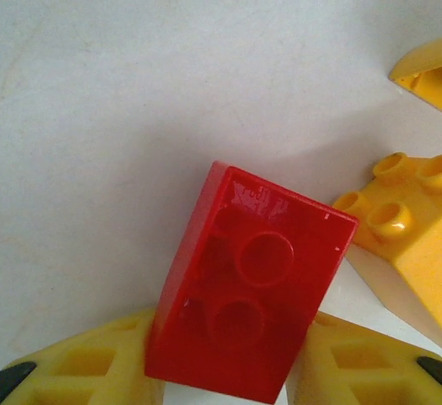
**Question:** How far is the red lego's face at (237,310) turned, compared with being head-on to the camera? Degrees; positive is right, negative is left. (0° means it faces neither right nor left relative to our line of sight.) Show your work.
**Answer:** Normal (right, down, forward): [0.10, 0.16, -0.98]
Result: 9

